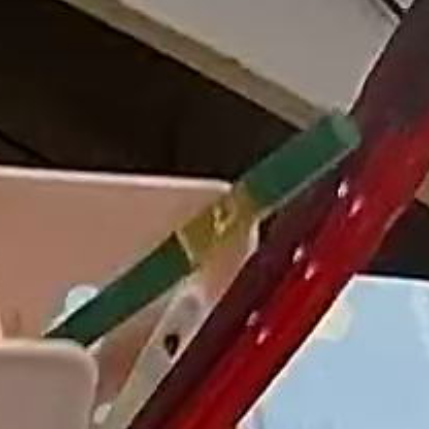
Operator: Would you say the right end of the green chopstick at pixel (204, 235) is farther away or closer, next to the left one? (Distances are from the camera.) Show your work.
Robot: Ends: right (351, 117); left (54, 349)
Axis, left to right (right, down, forward): [0.71, -0.54, -0.46]
Result: closer
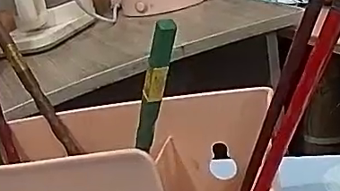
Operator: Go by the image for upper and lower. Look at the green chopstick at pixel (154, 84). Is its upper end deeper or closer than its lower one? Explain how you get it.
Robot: Ends: upper (167, 19); lower (142, 150)
Axis, lower to upper (right, down, forward): [0.15, -0.73, -0.66]
Result: closer
